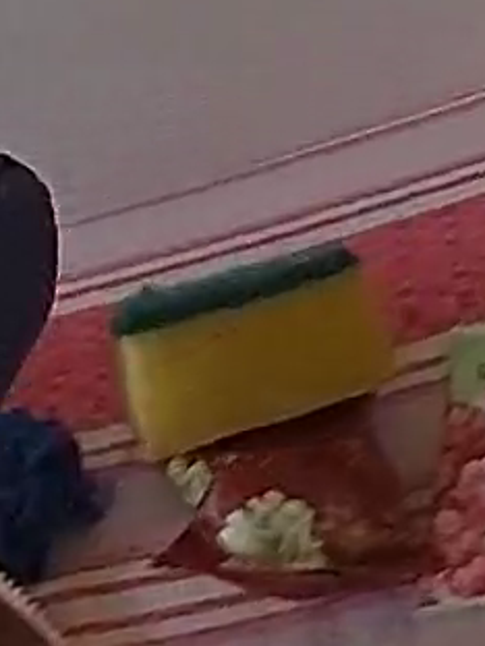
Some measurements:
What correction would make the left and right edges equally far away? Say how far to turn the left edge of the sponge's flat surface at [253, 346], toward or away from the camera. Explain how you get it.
Normal (right, down, forward): (0.08, 0.01, -1.00)
Result: turn it away from the camera by 5°

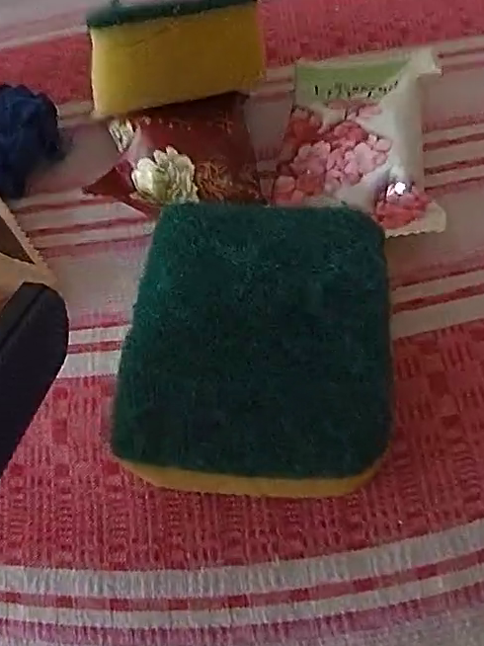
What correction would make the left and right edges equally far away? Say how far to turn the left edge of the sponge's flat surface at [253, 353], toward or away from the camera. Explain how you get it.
Normal (right, down, forward): (-0.11, -0.44, -0.89)
Result: turn it toward the camera by 6°

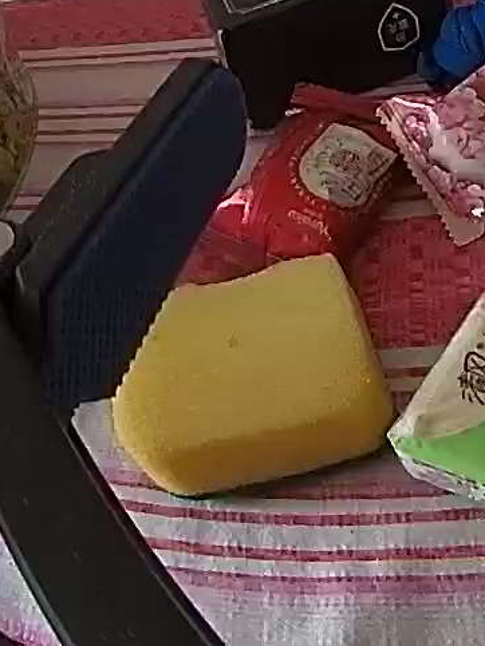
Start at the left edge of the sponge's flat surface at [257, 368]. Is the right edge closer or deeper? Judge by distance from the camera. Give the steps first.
Normal (right, down, forward): (-0.29, -0.51, -0.81)
Result: closer

